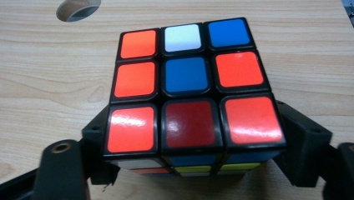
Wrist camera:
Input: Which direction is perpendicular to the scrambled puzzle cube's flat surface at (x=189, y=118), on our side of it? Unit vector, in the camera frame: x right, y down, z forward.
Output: [-0.12, -0.45, -0.88]
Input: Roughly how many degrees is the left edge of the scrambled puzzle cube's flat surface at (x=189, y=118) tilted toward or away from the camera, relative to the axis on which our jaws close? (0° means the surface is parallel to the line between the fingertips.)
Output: 7 degrees away from the camera
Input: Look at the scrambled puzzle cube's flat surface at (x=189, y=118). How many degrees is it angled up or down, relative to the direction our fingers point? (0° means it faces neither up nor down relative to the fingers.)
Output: 45 degrees up
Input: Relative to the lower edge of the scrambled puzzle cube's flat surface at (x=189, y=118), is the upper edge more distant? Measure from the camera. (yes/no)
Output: Yes
